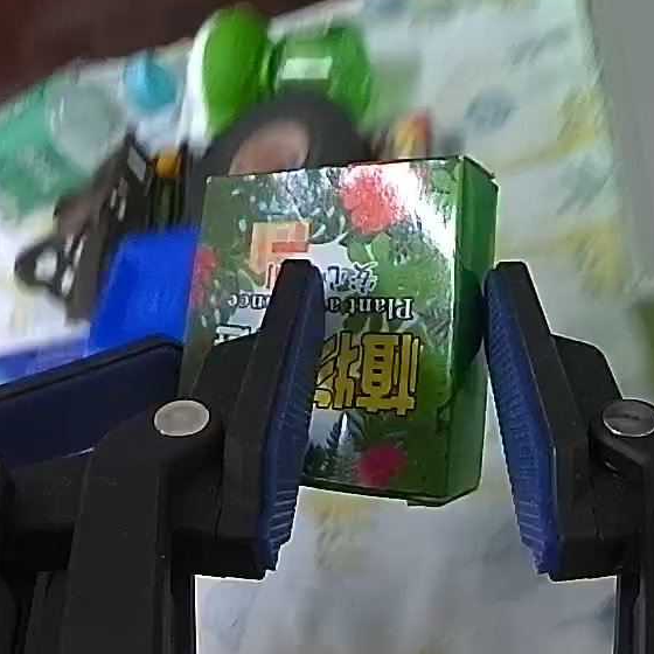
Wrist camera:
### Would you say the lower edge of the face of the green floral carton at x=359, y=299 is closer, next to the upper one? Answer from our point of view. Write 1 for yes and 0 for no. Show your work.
Normal (right, down, forward): [-0.49, -0.16, -0.86]
Result: 1

